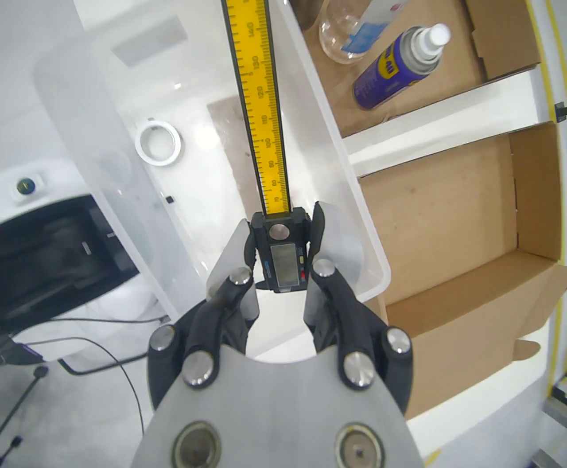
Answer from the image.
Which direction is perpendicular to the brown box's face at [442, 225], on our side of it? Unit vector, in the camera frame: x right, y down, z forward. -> x=0.15, y=0.20, z=-0.97
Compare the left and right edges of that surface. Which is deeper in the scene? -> right
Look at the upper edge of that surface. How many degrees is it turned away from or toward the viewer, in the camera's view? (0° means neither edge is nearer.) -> 13° toward
